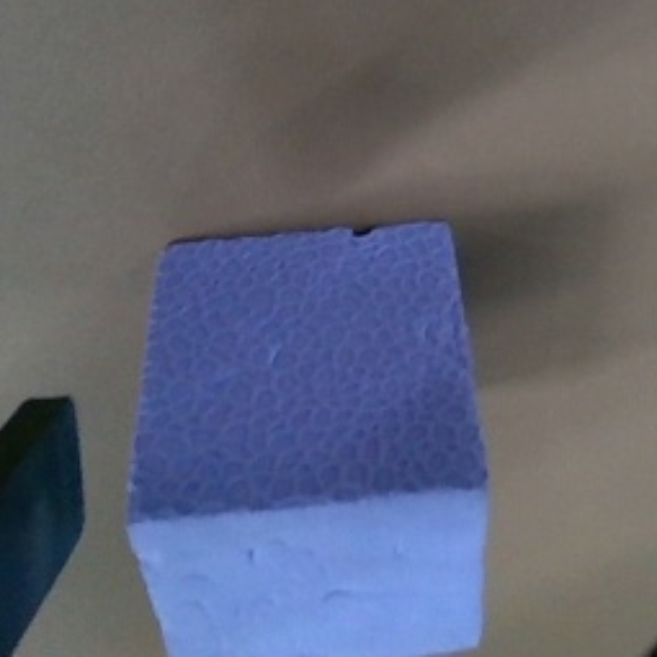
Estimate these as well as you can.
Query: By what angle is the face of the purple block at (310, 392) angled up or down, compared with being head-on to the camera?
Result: 37° up.
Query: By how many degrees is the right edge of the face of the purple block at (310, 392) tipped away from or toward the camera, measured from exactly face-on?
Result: 5° toward.
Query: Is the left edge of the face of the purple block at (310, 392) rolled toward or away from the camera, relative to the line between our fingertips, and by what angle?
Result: 1° toward.
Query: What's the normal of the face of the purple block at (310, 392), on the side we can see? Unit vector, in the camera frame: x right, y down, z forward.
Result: (-0.06, -0.65, -0.76)
